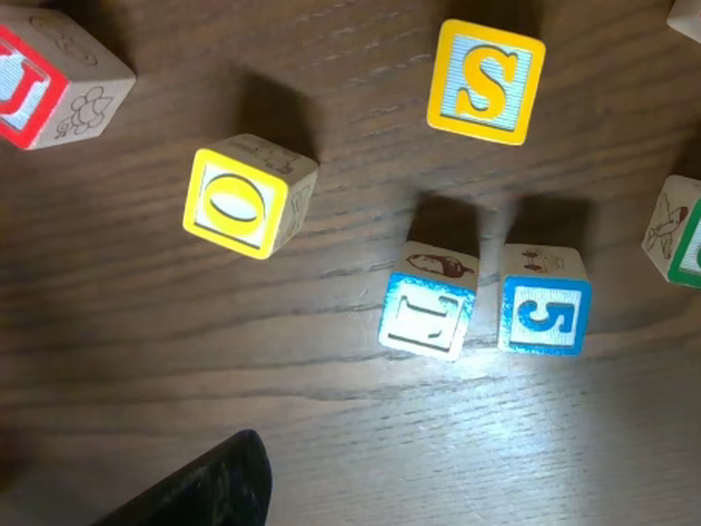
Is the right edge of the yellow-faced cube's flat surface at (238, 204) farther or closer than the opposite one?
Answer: closer
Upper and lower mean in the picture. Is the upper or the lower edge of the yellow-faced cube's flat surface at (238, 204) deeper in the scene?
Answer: the lower edge
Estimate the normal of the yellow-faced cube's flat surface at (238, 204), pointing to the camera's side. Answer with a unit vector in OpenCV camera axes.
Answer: (-0.26, 0.39, -0.88)
